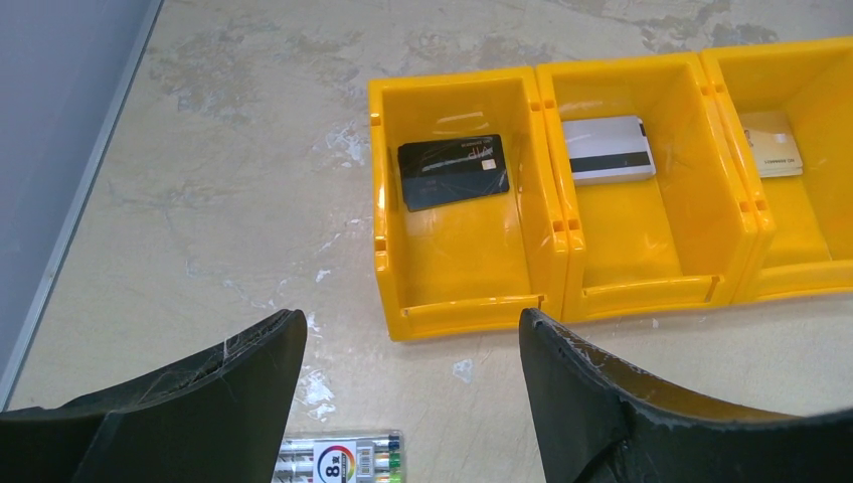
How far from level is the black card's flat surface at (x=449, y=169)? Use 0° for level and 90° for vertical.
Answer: 2 deg
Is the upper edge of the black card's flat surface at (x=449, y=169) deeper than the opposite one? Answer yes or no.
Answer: yes
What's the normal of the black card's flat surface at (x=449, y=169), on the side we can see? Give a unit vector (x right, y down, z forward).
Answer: [-0.03, -0.27, -0.96]
